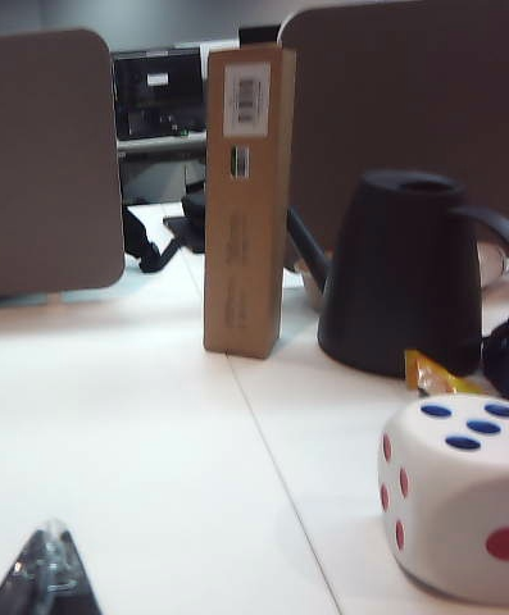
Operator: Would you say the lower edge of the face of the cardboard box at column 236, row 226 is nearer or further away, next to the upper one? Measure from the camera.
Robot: further away
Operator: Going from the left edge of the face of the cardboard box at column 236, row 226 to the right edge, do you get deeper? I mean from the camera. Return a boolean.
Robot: false
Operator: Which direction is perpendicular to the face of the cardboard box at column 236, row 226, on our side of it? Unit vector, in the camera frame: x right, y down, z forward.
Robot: (-0.24, 0.32, -0.92)
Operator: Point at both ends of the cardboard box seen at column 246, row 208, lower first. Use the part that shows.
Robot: column 240, row 357 and column 253, row 44
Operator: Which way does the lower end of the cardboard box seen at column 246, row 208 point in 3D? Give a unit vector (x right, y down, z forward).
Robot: (-0.04, 0.94, 0.34)
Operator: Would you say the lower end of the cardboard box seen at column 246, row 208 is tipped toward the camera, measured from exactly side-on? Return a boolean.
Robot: false
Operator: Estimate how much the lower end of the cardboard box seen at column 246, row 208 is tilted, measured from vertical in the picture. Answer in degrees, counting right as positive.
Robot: -2
